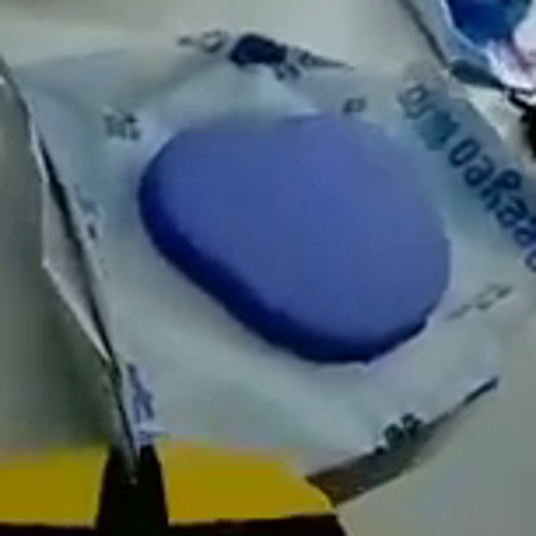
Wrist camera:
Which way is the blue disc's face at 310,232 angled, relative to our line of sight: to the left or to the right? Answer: right
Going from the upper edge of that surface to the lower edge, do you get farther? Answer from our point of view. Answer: no
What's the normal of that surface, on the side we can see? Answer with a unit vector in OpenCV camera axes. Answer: (0.55, -0.48, -0.68)
